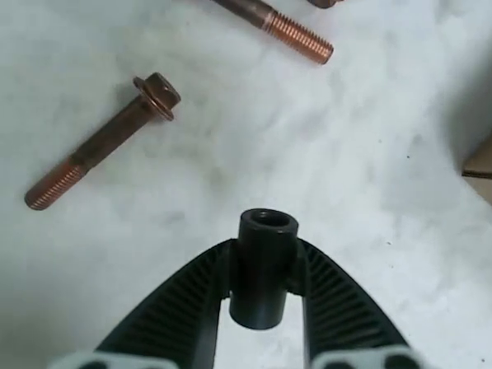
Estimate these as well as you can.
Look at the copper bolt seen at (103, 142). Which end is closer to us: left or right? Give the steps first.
Ends: left (29, 207); right (170, 84)
Axis, right to left (right, down, forward): (-0.77, 0.62, 0.15)
Result: Right
